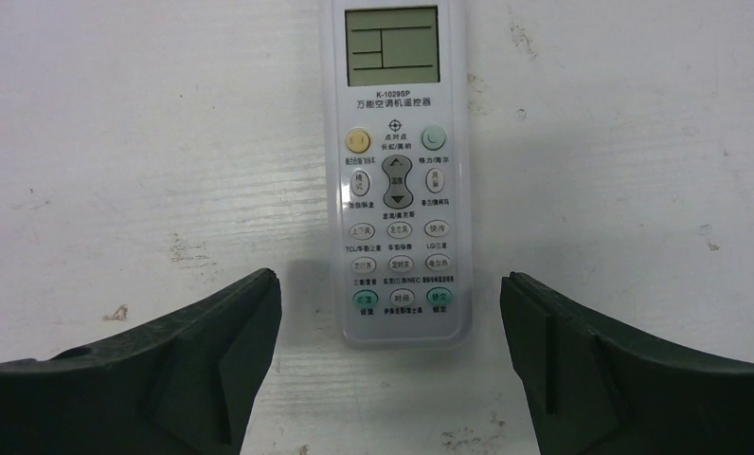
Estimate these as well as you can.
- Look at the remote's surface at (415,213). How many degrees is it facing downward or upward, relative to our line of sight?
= 3 degrees down.
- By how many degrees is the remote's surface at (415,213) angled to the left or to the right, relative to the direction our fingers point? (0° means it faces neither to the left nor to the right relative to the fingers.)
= 0 degrees.
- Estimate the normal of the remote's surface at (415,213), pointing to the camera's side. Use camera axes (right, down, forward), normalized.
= (-0.05, 0.08, -1.00)
